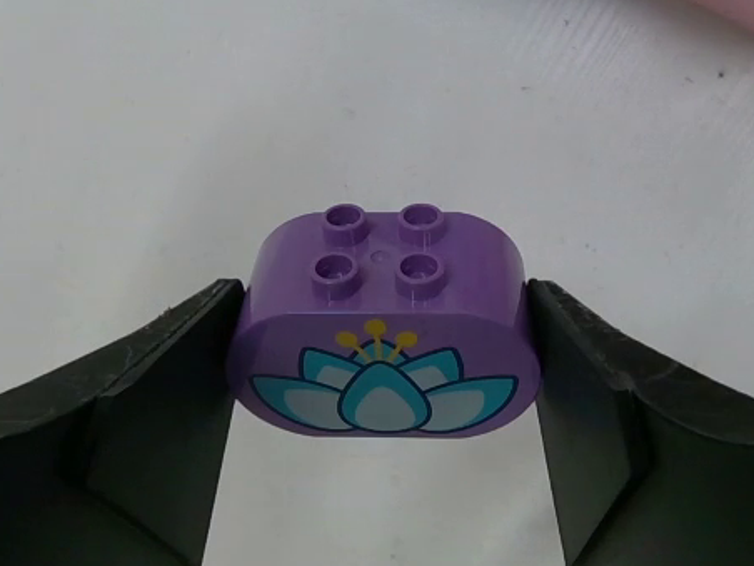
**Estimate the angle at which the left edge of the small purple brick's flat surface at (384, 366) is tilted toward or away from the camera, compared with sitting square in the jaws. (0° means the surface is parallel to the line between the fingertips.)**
2° away from the camera

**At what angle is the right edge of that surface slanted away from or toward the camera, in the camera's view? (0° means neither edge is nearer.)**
5° toward the camera

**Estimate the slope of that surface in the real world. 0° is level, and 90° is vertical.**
35°

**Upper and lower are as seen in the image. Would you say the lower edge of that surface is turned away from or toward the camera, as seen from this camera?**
away from the camera

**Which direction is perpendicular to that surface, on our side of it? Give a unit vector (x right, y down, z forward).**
(-0.06, 0.65, -0.76)

